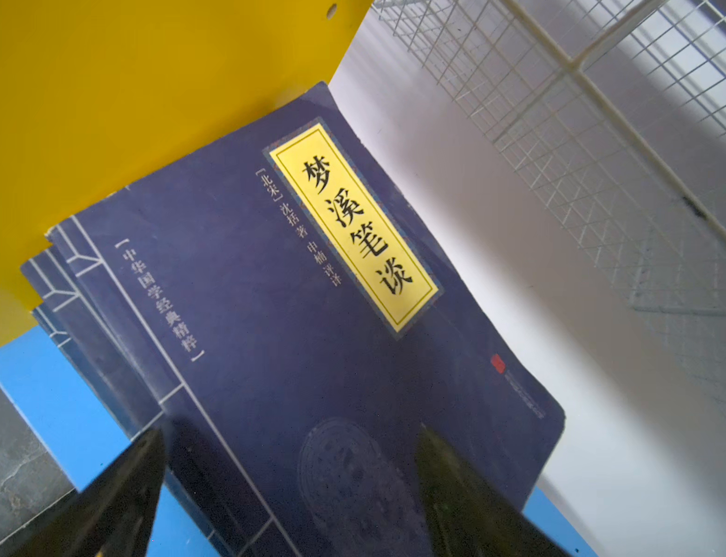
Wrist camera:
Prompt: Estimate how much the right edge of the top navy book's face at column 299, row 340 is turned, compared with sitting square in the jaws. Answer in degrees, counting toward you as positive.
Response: -15

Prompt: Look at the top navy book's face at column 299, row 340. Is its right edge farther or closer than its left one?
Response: Farther

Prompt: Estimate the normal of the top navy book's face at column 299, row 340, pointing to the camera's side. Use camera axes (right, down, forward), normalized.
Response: [0.48, -0.24, -0.84]

